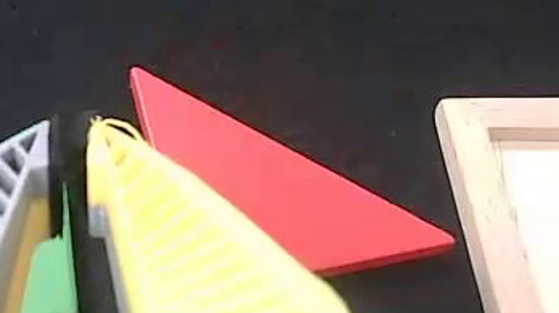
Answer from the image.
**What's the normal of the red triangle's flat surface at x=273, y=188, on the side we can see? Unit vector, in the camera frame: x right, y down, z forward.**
[0.19, -0.40, -0.90]

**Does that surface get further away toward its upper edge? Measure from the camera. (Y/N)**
Y

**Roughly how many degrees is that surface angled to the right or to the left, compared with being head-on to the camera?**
to the right by 11°

